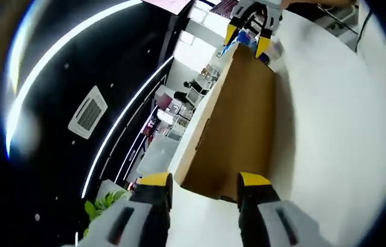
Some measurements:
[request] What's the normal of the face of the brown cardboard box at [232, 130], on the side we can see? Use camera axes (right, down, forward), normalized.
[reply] x=0.36, y=-0.28, z=-0.89
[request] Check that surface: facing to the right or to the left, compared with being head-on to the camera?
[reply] Right
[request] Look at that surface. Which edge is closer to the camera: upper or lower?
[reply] Lower
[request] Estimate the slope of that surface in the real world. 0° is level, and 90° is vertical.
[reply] 88 degrees
